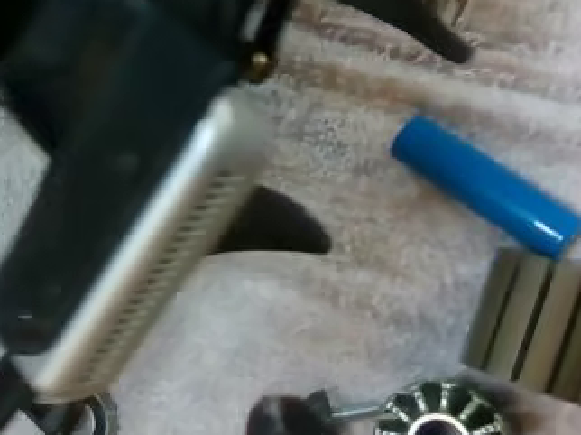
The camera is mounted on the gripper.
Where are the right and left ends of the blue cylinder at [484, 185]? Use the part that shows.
[569, 247] and [404, 127]
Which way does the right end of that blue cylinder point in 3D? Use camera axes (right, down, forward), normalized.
(0.70, 0.61, -0.36)
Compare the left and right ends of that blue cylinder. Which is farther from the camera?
Left
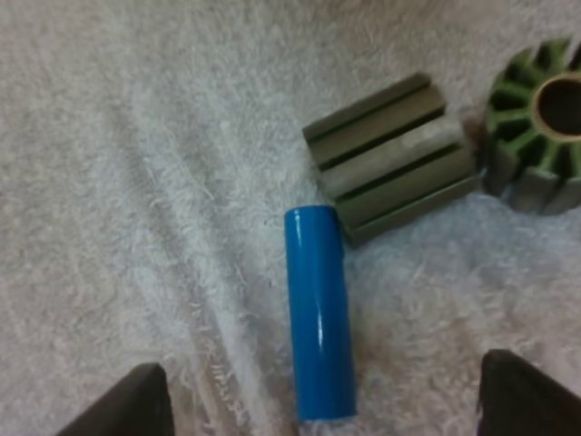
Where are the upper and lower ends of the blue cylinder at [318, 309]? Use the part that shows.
[310, 206] and [327, 419]
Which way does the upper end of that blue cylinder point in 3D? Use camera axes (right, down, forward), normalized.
(-0.07, -0.98, 0.20)
